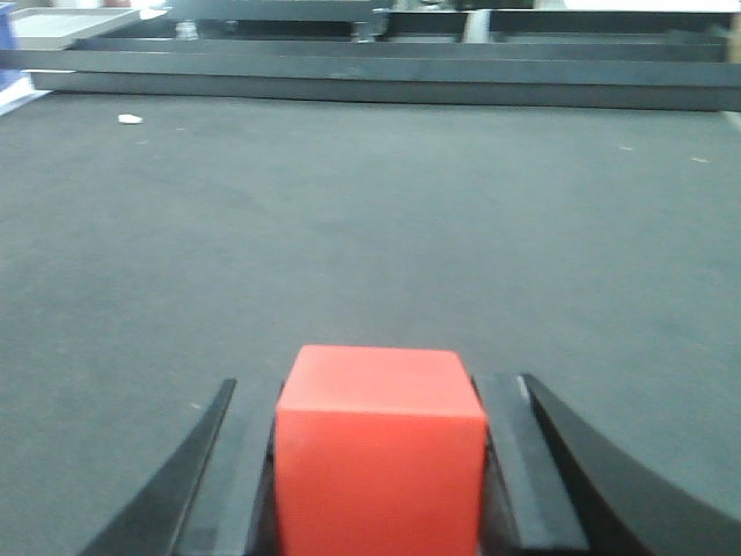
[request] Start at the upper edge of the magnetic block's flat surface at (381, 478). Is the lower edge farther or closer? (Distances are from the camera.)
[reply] farther
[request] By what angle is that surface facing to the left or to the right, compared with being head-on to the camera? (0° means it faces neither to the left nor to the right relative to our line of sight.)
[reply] left by 2 degrees
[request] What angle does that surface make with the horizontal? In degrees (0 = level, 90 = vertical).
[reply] 69 degrees
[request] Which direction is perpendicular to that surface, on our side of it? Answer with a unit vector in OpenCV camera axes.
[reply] (-0.05, 0.23, -0.97)
